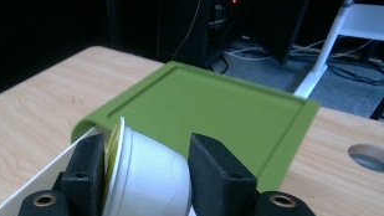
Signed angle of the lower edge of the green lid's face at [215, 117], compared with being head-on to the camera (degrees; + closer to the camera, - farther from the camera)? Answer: 58
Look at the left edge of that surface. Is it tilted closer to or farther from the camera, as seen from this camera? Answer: Closer.
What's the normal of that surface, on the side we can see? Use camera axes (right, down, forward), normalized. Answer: x=0.10, y=-0.86, z=-0.51
